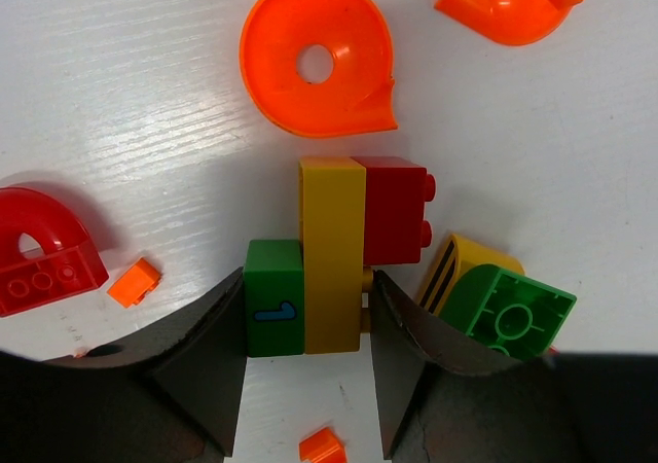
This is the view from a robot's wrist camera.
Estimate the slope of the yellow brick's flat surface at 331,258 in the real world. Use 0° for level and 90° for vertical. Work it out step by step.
Normal (right, down, forward): (0.10, 0.28, -0.95)
Up: (0.12, 0.28, -0.95)
Result: 1 deg.
